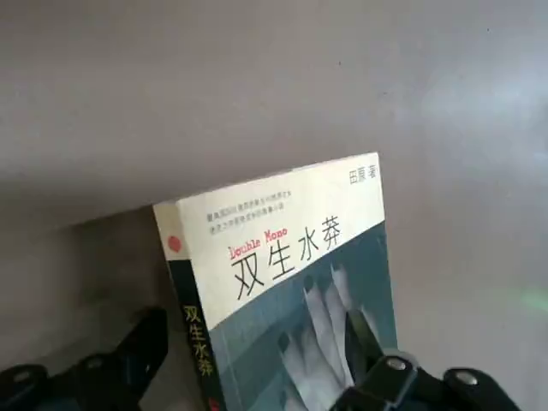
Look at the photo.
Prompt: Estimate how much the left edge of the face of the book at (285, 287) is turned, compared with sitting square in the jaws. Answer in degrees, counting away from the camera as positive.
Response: -49

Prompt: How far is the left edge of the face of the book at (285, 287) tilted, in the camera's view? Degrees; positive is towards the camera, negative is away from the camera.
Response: 51

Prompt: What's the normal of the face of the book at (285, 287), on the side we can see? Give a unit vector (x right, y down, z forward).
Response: x=0.74, y=-0.04, z=-0.67

